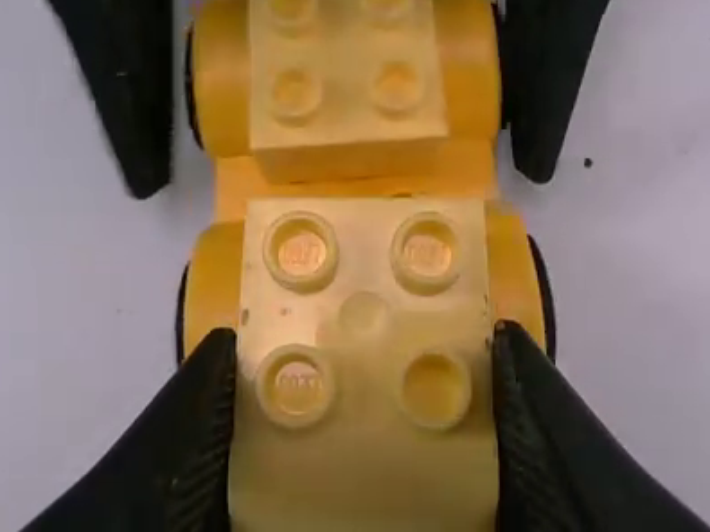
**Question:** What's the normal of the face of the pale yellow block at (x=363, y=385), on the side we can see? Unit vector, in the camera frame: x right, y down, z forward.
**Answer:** x=-0.01, y=-0.10, z=-1.00

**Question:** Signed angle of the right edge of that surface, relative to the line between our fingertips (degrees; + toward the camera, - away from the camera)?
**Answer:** 0

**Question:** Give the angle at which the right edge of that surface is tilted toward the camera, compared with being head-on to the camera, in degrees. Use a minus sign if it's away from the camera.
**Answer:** 0

